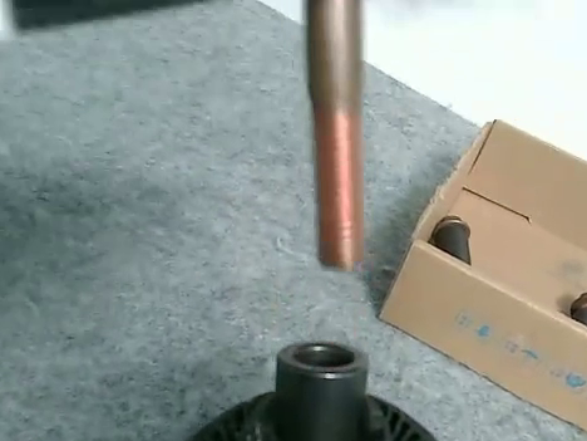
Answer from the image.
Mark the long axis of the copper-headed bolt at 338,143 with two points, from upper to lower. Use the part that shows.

332,0 and 343,269

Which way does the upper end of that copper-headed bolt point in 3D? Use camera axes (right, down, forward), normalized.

(-0.06, -0.99, -0.14)

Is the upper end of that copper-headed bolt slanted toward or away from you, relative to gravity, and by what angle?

29 degrees away.

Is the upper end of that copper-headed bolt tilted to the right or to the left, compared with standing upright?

Left.

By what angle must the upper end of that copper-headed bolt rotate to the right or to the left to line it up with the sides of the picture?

Turn it 2 degrees right.

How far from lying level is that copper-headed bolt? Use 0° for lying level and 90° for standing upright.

56 degrees.

